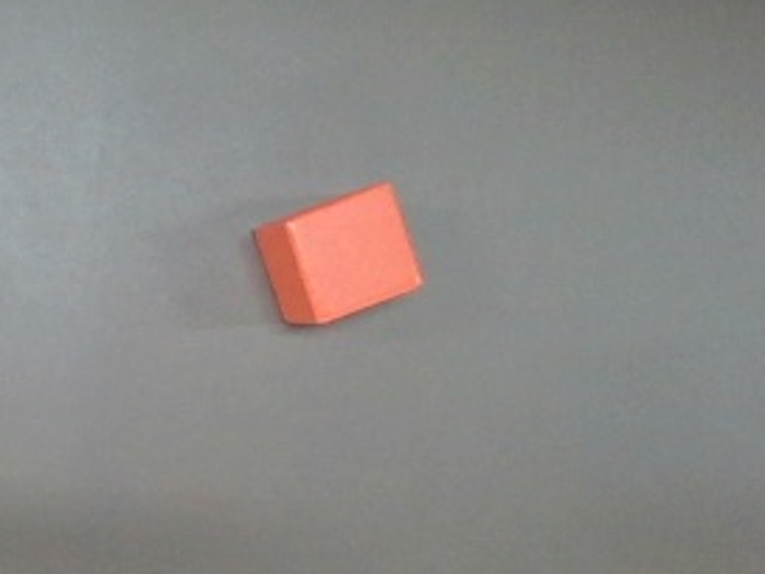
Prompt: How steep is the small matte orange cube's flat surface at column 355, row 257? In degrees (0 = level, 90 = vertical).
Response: 2 degrees.

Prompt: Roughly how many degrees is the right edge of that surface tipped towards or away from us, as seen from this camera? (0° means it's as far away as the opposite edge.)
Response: Away by 19 degrees.

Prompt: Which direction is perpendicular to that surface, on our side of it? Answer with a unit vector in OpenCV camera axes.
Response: (0.35, -0.01, -0.94)

